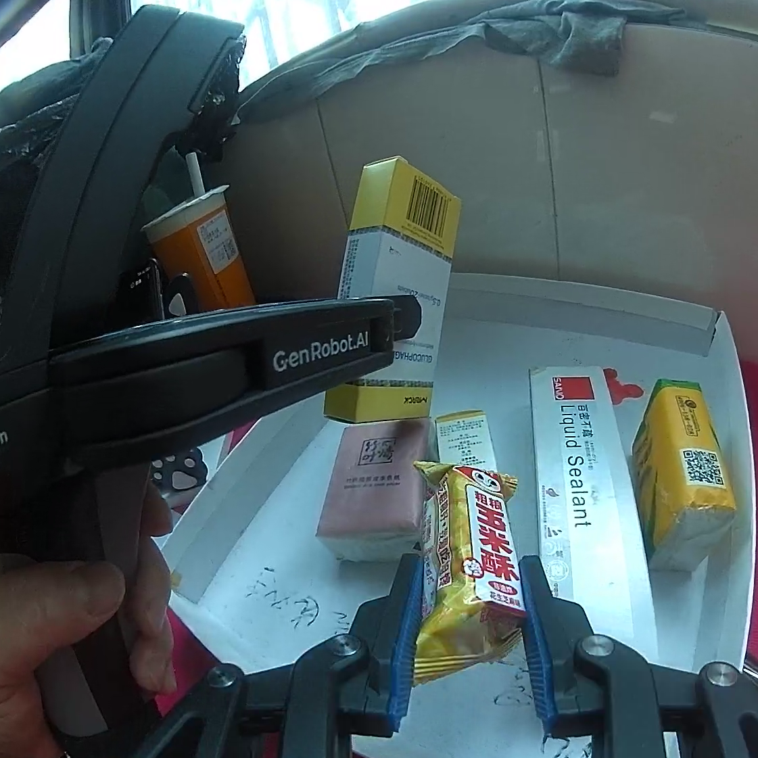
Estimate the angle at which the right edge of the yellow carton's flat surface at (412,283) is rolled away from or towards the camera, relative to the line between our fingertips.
56 deg away
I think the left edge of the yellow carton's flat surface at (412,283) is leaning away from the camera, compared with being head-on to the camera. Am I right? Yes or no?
No
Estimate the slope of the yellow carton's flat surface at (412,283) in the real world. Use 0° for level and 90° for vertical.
83 deg
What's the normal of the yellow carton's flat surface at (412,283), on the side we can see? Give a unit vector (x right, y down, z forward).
x=0.70, y=0.12, z=-0.70
